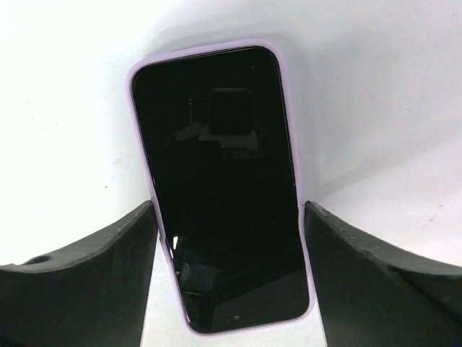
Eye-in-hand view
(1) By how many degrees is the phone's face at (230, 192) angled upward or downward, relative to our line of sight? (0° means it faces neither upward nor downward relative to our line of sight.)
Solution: Down by 17°.
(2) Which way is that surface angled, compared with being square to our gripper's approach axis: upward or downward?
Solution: Up.
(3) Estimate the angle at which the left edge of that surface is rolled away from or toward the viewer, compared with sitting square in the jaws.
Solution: 0°.
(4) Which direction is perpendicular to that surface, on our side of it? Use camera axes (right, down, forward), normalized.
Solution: x=-0.01, y=0.23, z=-0.97
